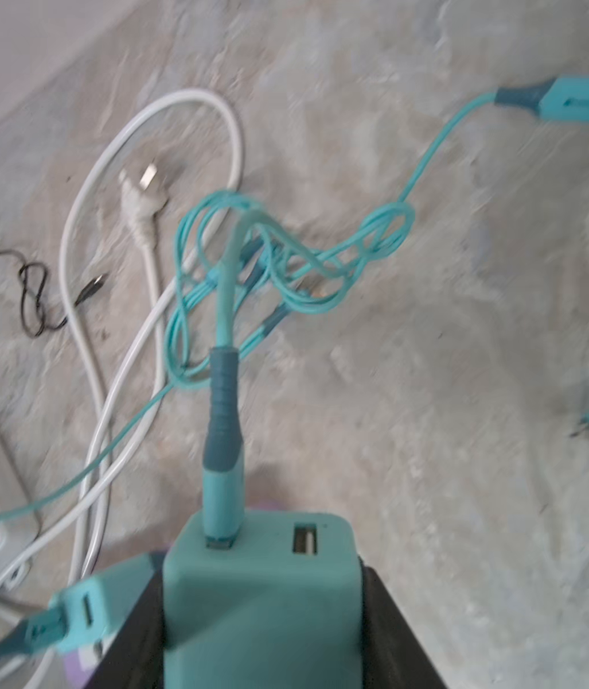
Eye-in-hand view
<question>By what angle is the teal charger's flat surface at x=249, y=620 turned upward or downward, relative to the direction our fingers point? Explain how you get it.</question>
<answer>Normal (right, down, forward): [-0.01, -0.04, -1.00]
Fingers: [-0.07, -0.39, 0.92]
Result: Upward by 25°</answer>
